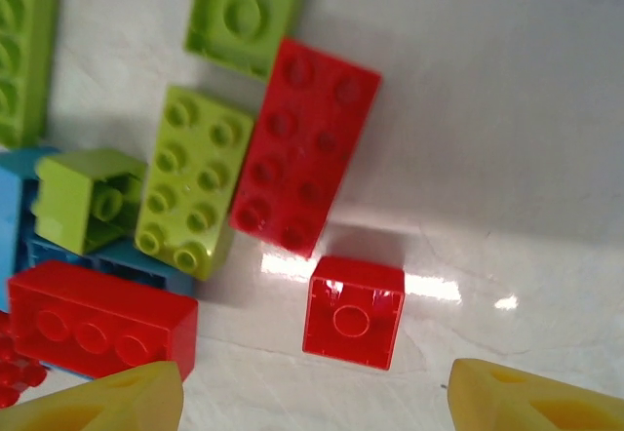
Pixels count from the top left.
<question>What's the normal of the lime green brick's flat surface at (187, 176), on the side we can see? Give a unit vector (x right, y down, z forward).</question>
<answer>[-0.21, 0.26, -0.94]</answer>
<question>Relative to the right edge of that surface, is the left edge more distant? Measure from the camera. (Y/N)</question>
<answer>Y</answer>
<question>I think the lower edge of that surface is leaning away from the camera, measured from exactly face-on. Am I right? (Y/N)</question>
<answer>Y</answer>
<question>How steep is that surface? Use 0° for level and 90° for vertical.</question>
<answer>1 deg.</answer>
